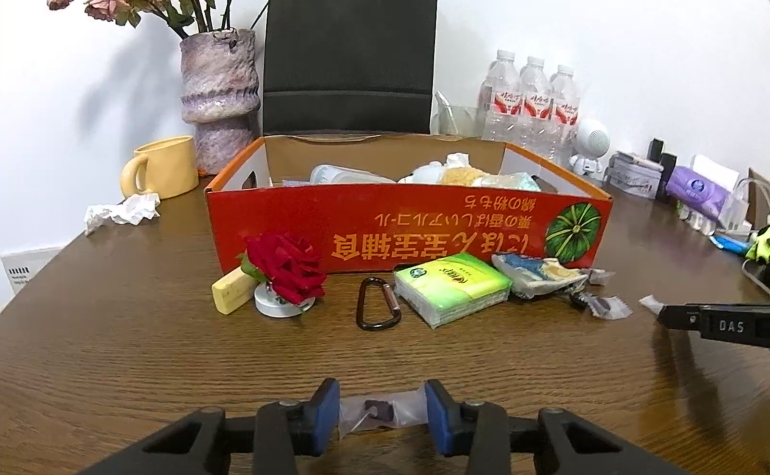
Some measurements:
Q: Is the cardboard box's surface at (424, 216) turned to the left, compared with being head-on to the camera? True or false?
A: False
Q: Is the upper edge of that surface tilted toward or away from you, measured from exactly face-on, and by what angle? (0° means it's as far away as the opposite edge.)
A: 26° toward me
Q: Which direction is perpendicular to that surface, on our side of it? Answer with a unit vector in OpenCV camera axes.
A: x=0.14, y=0.47, z=-0.87
